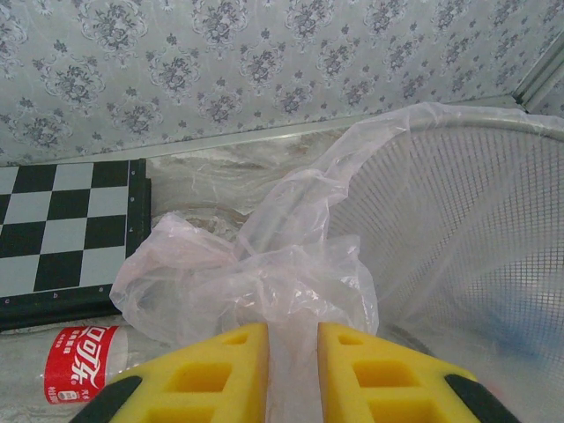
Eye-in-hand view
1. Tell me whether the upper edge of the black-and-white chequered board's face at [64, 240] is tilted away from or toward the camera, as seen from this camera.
away
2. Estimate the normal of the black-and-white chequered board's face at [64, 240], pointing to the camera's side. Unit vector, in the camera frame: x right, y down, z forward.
x=0.14, y=-0.55, z=-0.82
